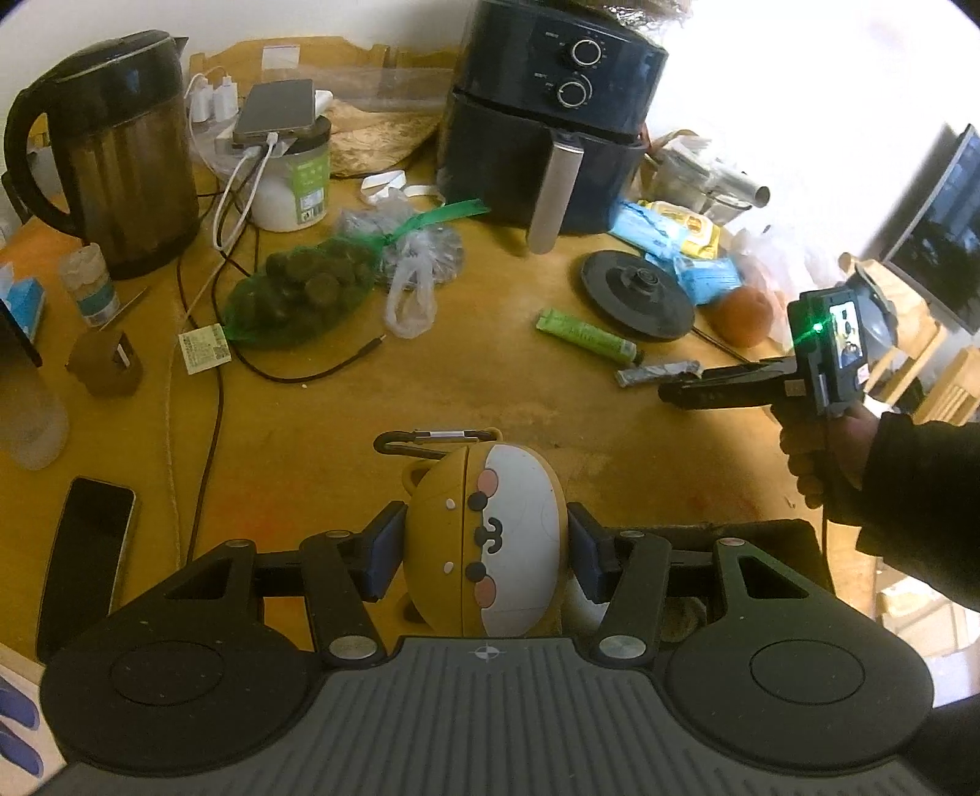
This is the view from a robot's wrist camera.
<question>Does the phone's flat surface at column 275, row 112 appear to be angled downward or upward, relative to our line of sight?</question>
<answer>upward</answer>
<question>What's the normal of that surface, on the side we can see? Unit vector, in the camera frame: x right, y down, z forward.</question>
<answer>x=0.26, y=-0.52, z=-0.81</answer>
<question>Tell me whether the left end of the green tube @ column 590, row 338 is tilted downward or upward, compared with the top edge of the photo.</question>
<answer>upward</answer>
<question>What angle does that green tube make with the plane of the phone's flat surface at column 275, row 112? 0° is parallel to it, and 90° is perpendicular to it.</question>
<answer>9 degrees</answer>
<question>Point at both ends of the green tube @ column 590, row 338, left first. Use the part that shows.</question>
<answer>column 539, row 316 and column 641, row 361</answer>
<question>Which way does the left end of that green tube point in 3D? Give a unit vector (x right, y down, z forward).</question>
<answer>x=-0.90, y=-0.41, z=0.16</answer>
